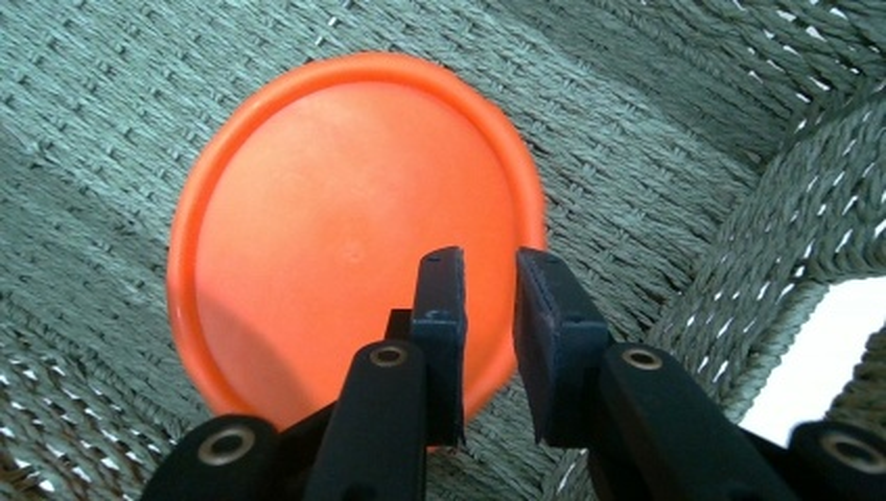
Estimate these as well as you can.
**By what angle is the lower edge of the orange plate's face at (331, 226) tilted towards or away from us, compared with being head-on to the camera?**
towards us by 9°

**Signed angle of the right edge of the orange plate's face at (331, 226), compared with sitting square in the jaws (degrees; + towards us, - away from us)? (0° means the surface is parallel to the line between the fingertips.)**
4

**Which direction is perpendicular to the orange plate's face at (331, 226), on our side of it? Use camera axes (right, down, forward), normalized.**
(-0.06, -0.11, -0.99)

